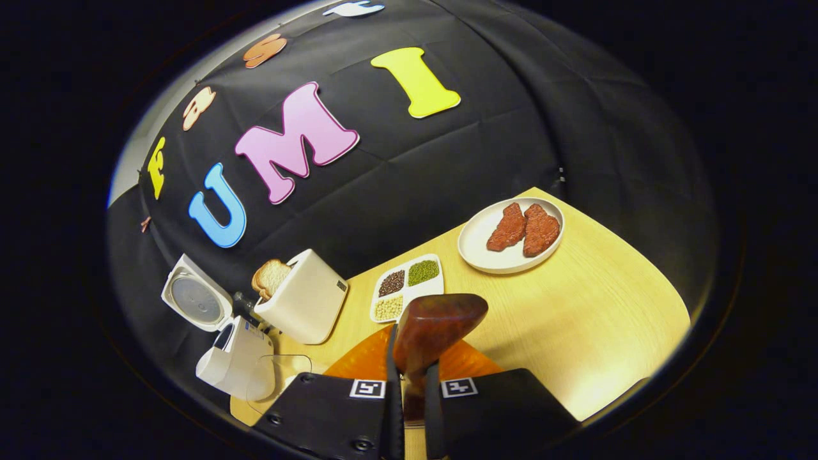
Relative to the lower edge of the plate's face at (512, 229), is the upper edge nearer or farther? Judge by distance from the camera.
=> farther
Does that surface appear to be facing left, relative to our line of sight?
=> yep
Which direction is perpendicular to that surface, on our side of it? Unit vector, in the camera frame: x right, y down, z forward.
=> x=-0.65, y=-0.65, z=-0.39
